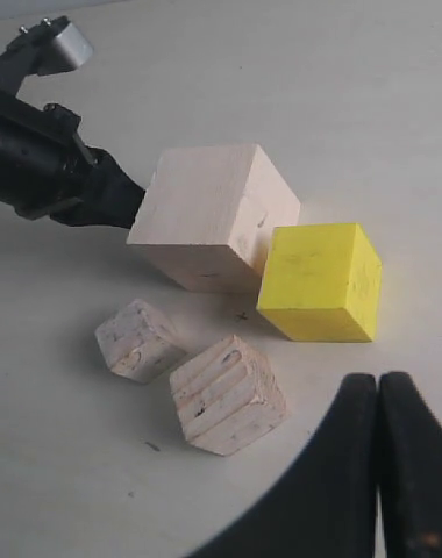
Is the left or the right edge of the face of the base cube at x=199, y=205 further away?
left
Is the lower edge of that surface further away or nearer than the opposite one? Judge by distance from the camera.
nearer
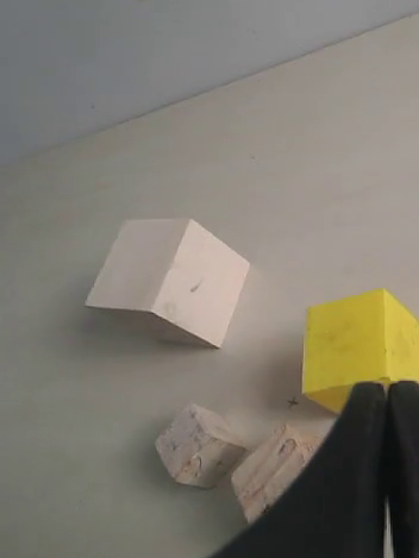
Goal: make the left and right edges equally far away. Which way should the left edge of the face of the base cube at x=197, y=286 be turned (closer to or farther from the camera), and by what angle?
turn it 50 deg farther from the camera
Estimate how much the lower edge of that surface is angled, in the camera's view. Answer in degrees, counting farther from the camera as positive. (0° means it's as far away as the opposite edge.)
3
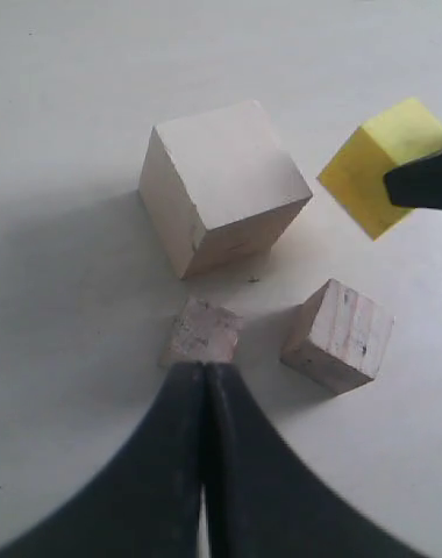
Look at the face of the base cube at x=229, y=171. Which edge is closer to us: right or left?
left
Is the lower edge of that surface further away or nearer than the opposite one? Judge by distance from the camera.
nearer
